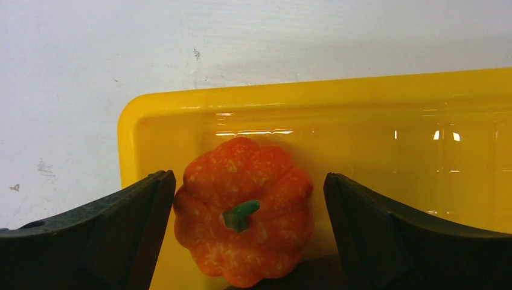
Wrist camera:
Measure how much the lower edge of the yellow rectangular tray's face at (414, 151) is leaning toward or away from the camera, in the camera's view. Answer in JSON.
{"direction": "away", "degrees": 7}
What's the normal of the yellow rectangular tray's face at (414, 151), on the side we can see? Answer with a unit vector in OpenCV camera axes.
[-0.21, 0.09, -0.97]
